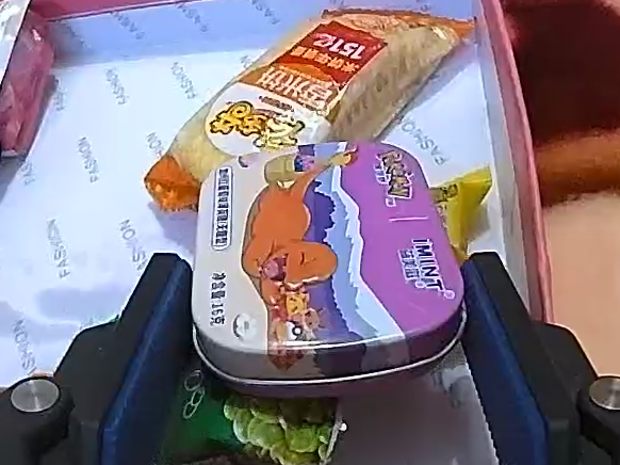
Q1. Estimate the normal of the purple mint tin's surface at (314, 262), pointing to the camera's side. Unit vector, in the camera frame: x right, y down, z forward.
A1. [-0.08, -0.64, -0.76]

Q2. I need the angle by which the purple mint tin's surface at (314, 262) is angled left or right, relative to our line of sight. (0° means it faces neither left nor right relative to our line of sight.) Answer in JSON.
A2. {"direction": "left", "degrees": 6}

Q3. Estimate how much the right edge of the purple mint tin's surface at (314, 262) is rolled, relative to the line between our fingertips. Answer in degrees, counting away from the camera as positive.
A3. -4

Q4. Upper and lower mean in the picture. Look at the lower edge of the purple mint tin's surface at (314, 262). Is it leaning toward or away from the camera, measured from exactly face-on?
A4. Toward

